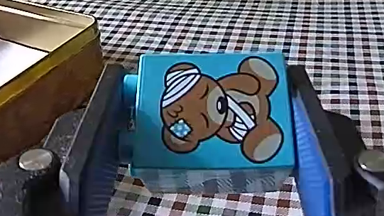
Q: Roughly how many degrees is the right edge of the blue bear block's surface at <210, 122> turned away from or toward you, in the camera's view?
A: toward me by 1°
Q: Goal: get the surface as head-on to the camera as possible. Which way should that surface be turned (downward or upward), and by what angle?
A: turn it downward by 19°
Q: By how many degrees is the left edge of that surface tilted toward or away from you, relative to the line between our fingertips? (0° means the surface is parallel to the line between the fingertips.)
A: away from me by 3°
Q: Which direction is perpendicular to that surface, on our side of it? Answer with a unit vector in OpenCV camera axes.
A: (-0.06, -0.36, -0.93)
